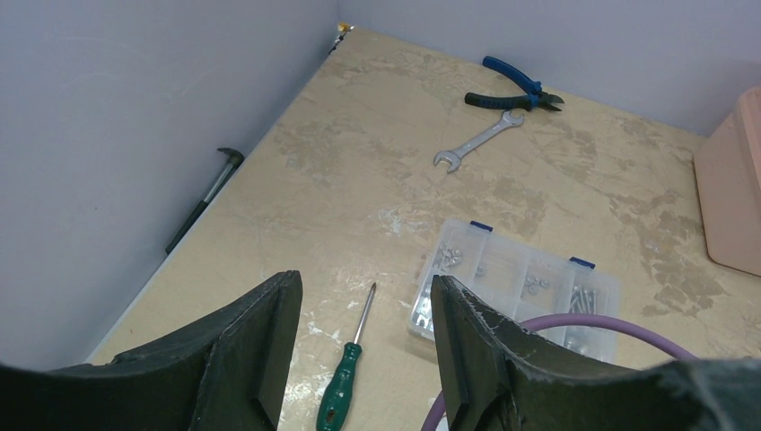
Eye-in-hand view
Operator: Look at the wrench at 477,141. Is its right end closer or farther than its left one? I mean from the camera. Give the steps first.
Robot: Ends: right 520,111; left 436,168
Axis, left to right (right, down, forward): (0.77, -0.53, 0.35)
Result: Farther.
